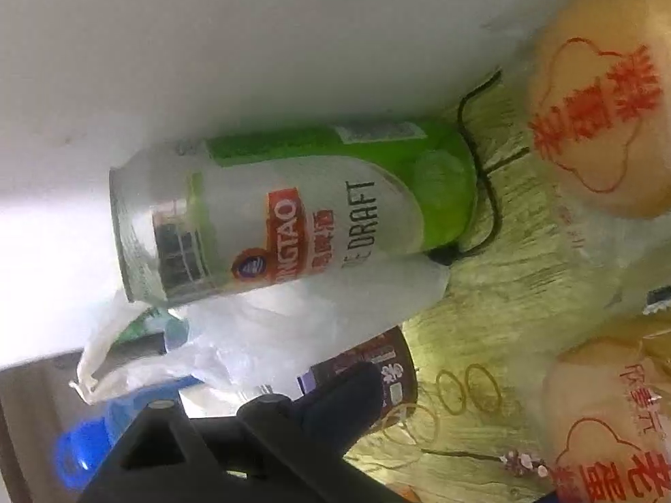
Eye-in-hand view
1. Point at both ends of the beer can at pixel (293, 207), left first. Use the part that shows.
(116, 243) and (476, 178)
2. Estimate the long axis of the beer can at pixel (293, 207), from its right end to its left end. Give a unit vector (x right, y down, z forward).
x=-0.92, y=0.20, z=-0.34
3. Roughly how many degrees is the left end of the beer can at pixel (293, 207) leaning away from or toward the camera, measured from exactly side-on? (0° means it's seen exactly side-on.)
19 degrees toward the camera
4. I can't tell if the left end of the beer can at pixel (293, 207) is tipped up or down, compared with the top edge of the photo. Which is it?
down
